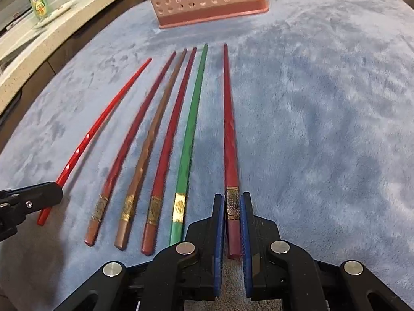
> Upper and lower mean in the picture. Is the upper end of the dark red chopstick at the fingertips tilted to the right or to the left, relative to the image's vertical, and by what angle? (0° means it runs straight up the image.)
3 degrees to the left.
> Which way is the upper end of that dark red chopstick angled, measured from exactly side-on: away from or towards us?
Away from us.
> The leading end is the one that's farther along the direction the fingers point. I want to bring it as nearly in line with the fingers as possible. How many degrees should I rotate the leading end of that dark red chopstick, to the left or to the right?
Turn it 3 degrees to the right.
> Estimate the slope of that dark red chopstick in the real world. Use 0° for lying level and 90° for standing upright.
5 degrees.
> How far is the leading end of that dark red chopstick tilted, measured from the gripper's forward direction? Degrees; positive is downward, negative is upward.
-32
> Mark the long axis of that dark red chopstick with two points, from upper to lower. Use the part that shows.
column 225, row 43 and column 235, row 258
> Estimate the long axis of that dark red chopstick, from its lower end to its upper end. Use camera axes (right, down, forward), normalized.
[0.03, -0.76, 0.65]
